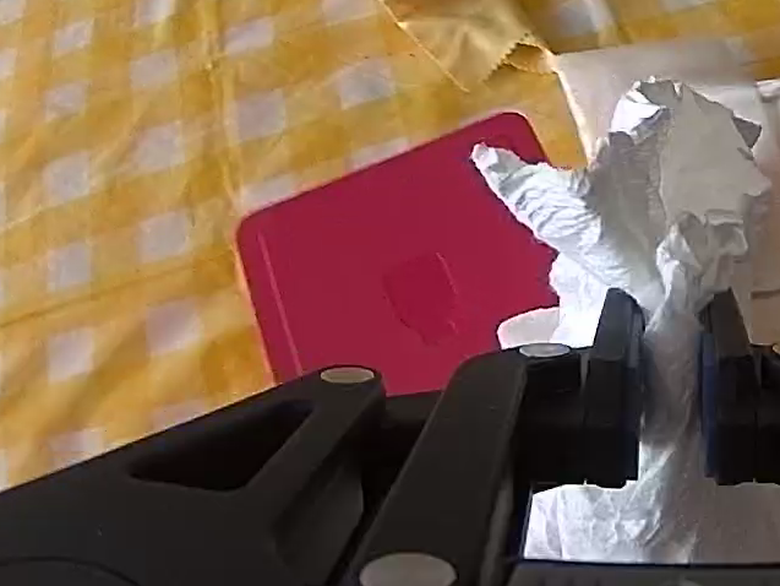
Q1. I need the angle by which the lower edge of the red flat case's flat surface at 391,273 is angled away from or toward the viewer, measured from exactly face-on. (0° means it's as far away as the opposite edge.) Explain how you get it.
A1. Normal (right, down, forward): [-0.26, -0.43, -0.87]
Result: 27° toward

